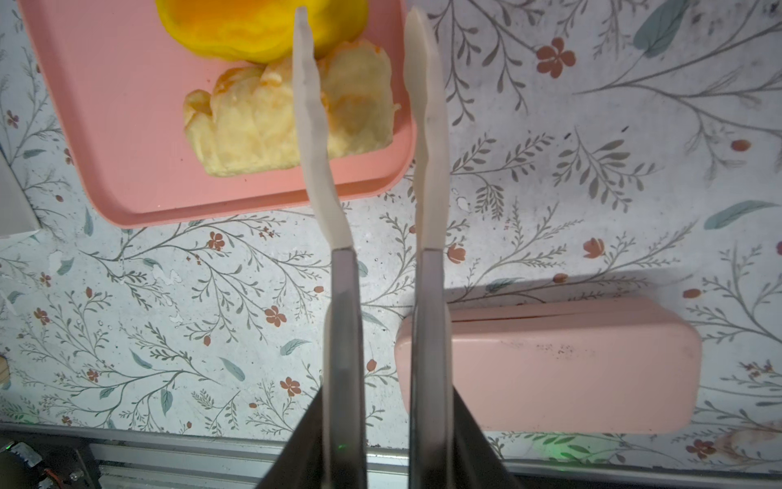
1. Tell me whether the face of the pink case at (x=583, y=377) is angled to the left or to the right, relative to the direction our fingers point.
Left
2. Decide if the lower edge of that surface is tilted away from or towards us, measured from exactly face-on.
Away
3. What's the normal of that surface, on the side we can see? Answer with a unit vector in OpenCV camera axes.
(-0.18, 0.30, -0.94)
